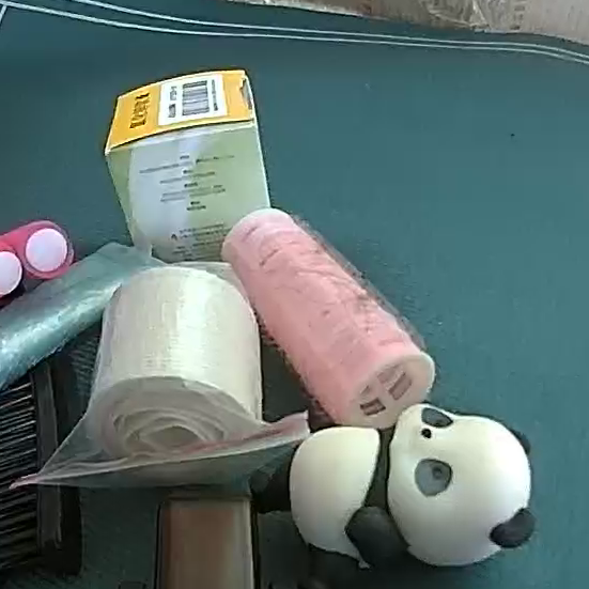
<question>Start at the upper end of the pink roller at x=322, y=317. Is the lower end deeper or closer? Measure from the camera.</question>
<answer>Closer</answer>
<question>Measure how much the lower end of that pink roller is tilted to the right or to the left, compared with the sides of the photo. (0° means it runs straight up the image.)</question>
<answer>39° right</answer>
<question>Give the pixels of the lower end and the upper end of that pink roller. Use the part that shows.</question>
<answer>x=401, y=418 and x=241, y=219</answer>
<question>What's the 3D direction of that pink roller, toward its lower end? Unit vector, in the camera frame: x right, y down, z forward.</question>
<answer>x=0.46, y=0.58, z=-0.68</answer>
